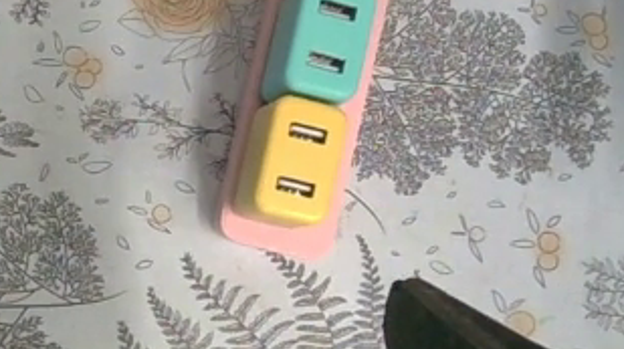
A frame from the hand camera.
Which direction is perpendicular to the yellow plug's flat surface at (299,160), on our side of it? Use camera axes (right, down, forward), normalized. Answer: (0.26, -0.06, -0.96)
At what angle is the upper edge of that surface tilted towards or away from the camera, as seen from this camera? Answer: Away by 4 degrees.
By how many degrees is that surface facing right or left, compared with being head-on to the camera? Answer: Right by 15 degrees.
